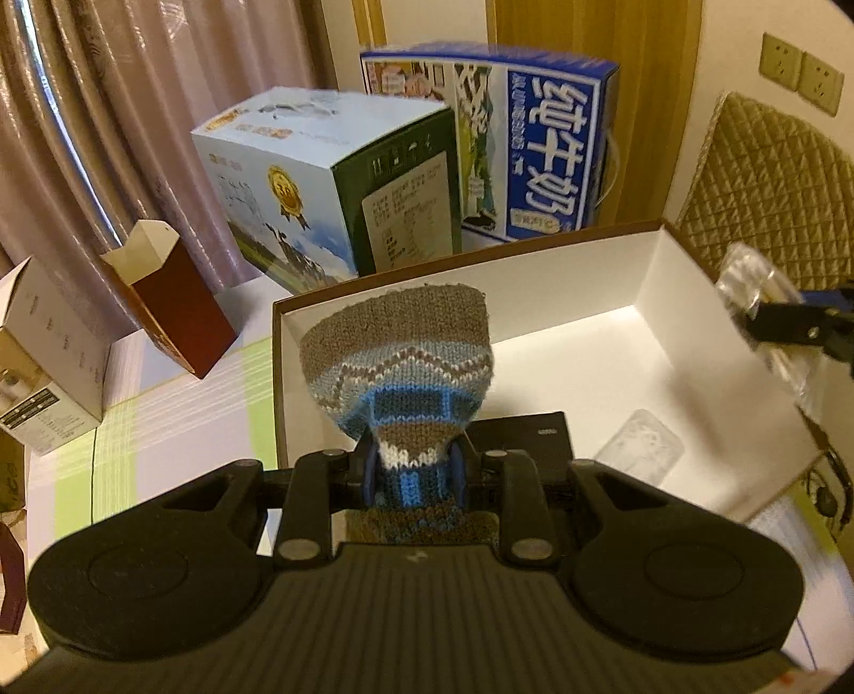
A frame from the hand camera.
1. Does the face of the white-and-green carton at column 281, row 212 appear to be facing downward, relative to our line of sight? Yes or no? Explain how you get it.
Normal (right, down, forward): (-0.64, 0.64, -0.43)
Result: yes
